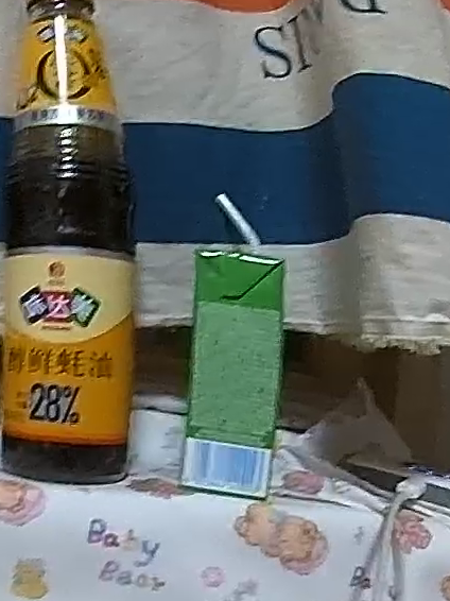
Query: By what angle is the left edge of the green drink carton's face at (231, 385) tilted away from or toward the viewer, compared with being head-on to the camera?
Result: 4 degrees toward the viewer
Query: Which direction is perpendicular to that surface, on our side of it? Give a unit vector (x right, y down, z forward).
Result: x=0.07, y=-0.11, z=-0.99
